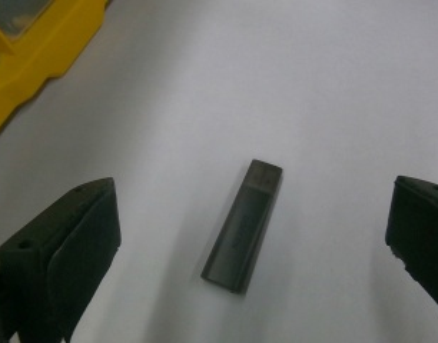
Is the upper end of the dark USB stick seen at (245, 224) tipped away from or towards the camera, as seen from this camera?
away from the camera

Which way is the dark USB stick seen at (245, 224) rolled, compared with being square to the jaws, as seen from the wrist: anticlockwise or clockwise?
clockwise

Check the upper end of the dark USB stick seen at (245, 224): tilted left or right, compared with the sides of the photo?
right

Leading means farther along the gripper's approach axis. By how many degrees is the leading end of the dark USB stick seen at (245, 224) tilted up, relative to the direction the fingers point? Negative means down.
48

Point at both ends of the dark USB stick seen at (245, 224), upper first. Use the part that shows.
(266, 163) and (222, 287)

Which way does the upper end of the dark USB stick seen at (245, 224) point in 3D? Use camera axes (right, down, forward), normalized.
(0.36, -0.85, 0.39)

